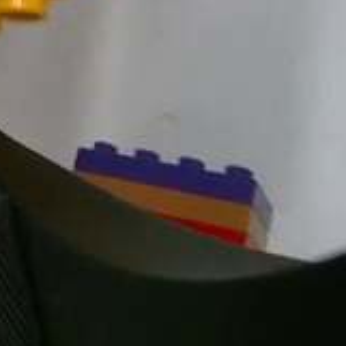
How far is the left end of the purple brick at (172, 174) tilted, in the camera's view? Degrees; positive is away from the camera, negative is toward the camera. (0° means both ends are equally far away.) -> 16
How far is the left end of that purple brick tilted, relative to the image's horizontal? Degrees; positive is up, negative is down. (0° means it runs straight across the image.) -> 11
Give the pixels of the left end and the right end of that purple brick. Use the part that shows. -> (77, 155) and (275, 194)
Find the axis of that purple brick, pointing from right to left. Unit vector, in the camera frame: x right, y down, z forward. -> [-0.95, -0.16, 0.28]
